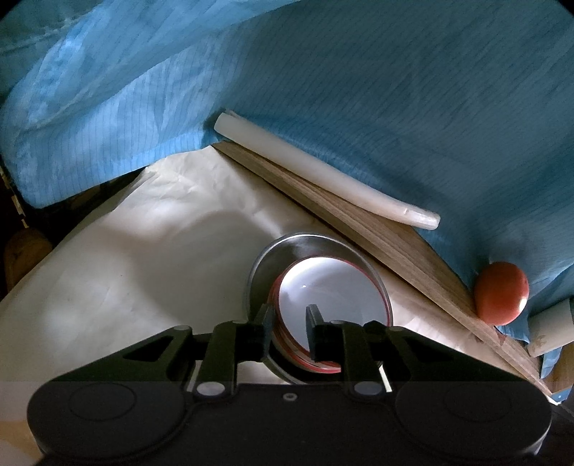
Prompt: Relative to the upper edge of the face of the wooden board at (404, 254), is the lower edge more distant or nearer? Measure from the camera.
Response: nearer

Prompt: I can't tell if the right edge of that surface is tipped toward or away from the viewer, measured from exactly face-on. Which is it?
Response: away from the viewer

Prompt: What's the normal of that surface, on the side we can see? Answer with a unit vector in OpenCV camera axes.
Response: x=0.35, y=-0.48, z=-0.80

